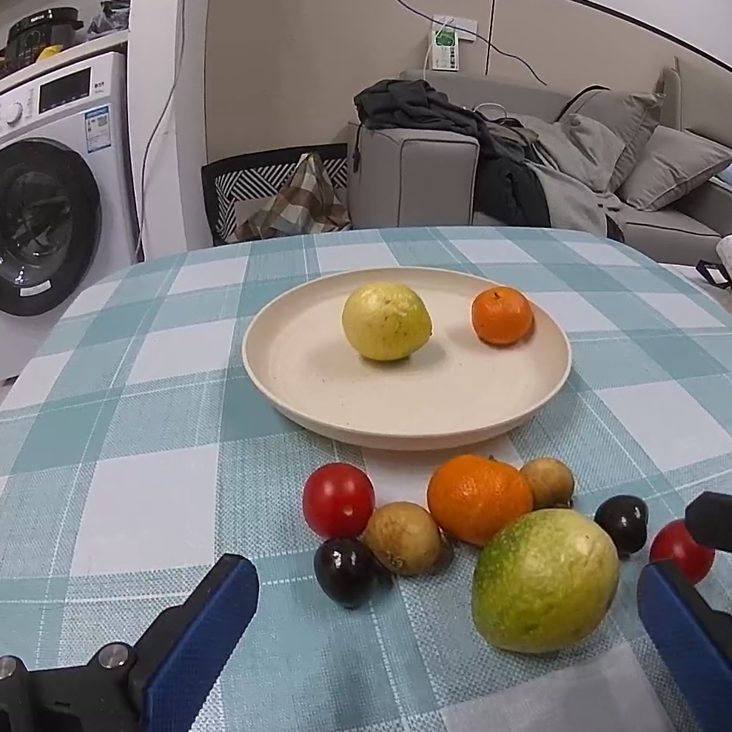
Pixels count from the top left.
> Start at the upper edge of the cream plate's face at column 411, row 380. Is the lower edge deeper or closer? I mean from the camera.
Closer.
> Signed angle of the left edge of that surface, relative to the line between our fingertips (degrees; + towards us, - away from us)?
4
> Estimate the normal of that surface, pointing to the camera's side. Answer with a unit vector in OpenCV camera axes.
[-0.02, -0.82, -0.57]
